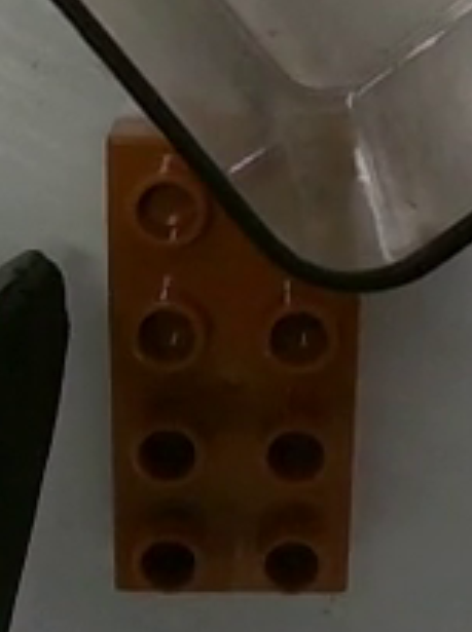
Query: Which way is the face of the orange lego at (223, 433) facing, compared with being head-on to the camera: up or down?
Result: Down
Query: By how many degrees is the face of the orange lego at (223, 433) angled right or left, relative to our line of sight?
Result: Left by 2 degrees
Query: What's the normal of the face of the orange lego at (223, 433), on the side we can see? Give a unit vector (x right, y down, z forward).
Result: x=-0.02, y=0.39, z=-0.92
